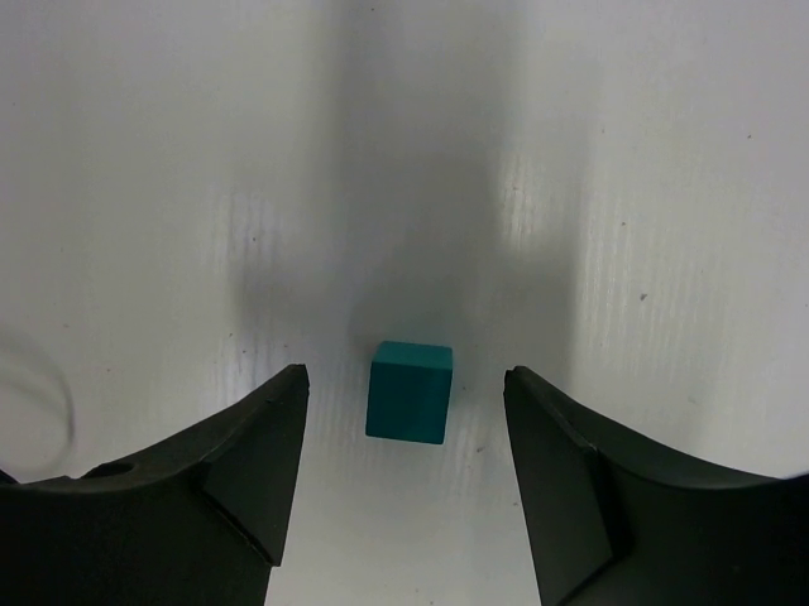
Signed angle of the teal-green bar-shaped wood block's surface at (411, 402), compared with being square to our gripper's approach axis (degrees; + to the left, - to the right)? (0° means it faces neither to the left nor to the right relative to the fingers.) 6
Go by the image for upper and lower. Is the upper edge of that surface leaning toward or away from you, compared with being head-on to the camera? Toward.
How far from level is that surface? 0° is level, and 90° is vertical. 5°.
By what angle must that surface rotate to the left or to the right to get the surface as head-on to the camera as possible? Turn it 5° right.
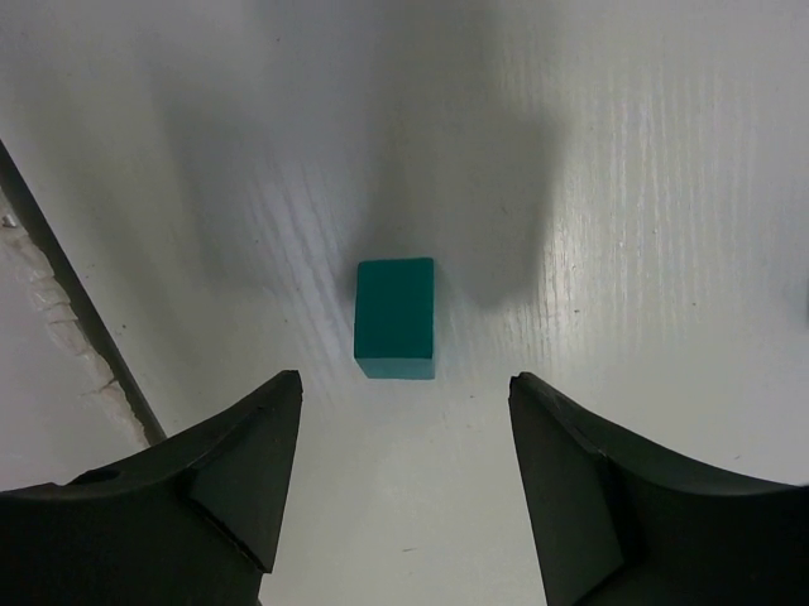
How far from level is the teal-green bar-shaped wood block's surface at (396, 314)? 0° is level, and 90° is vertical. 44°.
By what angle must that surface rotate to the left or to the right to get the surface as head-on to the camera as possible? Turn it 3° right.
